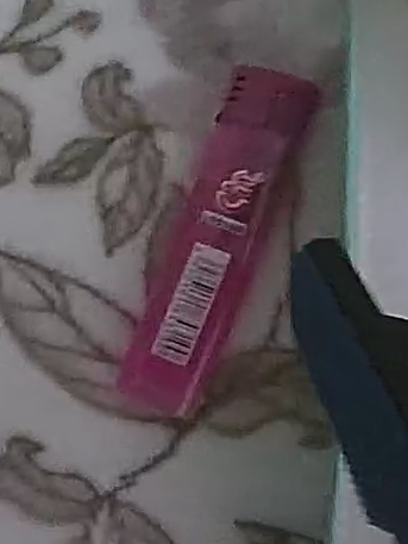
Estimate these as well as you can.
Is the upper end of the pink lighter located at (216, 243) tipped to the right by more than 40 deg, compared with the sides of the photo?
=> No
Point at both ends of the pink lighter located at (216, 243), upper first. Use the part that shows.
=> (277, 68) and (149, 415)
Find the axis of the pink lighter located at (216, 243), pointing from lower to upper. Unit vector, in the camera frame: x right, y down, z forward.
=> [0.34, -0.94, -0.03]
